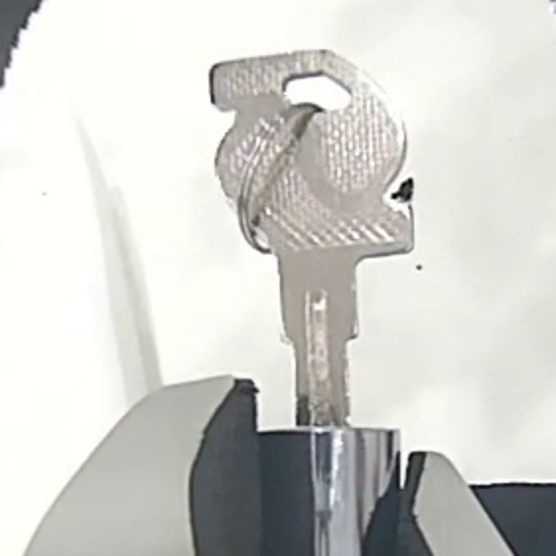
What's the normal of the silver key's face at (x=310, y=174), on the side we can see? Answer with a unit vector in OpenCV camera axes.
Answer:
(-0.08, -0.16, -0.98)
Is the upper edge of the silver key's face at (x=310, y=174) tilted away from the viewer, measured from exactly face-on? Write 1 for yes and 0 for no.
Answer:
1
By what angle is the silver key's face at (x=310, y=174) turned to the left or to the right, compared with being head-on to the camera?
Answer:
left by 3 degrees
